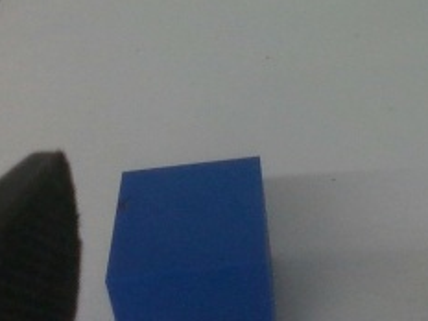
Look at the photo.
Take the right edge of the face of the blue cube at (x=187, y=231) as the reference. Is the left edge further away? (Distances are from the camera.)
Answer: Yep
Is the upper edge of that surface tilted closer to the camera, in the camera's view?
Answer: Nope
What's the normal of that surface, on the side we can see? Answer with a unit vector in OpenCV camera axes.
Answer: [-0.11, -0.76, -0.64]
